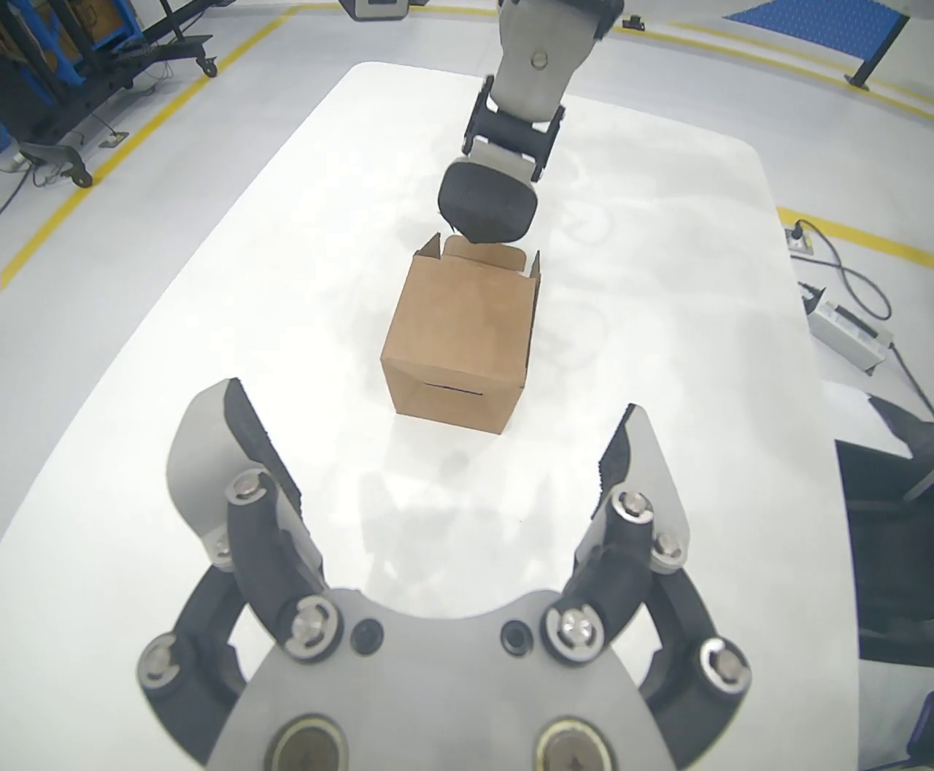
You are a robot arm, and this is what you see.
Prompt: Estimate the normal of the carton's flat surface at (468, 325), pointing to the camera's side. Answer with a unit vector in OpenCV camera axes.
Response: x=0.09, y=-0.41, z=-0.91

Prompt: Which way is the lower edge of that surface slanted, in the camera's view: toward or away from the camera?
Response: Toward.

